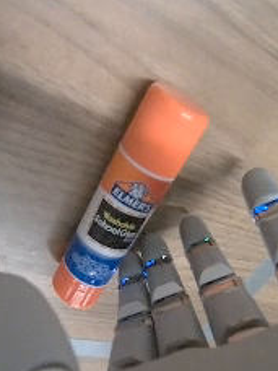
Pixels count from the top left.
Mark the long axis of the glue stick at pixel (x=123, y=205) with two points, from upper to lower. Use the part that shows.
(x=185, y=97) and (x=68, y=302)
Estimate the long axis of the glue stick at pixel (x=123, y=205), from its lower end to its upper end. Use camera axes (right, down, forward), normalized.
x=0.50, y=-0.80, z=-0.35
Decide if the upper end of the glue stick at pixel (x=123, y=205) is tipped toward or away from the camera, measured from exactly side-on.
Toward
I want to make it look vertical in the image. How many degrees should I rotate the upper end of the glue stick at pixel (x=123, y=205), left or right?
Turn it left by 30 deg
